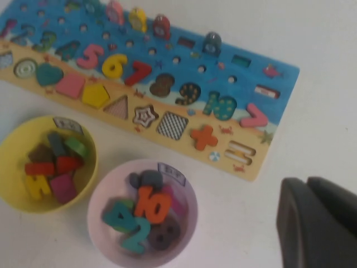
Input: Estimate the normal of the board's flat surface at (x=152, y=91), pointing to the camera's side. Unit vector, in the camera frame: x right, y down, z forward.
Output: (-0.05, -0.41, -0.91)
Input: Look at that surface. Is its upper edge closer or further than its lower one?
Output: Further.
